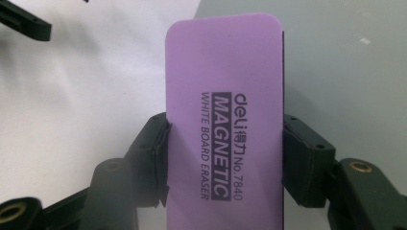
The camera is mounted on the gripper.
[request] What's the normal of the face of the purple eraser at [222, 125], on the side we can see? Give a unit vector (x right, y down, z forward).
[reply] [-0.16, -0.06, -0.99]
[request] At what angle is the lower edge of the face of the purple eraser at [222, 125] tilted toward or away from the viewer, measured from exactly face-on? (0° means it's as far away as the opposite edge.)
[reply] 1 degree toward the viewer
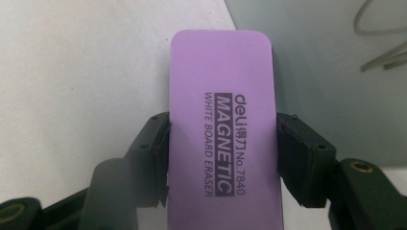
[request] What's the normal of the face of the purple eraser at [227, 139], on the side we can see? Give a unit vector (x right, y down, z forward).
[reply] [0.03, -0.15, -0.99]
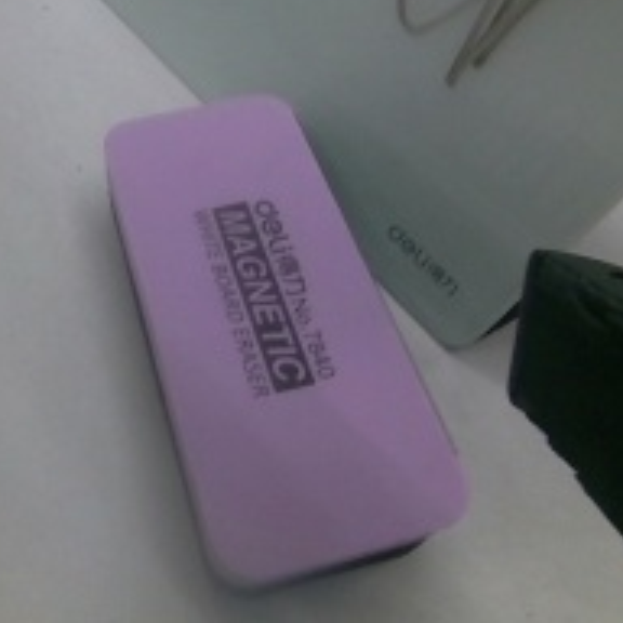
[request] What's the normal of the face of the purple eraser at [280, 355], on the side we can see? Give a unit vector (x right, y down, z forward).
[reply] [0.15, -0.45, -0.88]
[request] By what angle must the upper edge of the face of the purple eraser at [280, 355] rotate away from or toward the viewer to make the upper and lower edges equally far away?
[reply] Turn it 23 degrees toward the viewer
